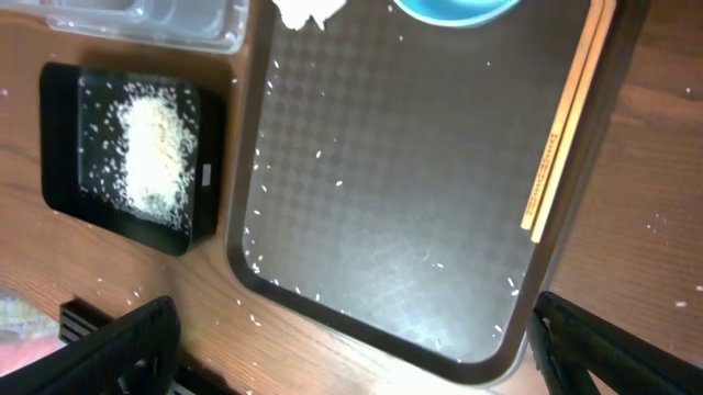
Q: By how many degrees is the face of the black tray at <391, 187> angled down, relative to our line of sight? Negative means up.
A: 6
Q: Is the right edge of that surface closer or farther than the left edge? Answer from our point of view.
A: closer
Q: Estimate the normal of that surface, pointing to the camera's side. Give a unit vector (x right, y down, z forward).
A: x=-0.40, y=0.13, z=-0.91
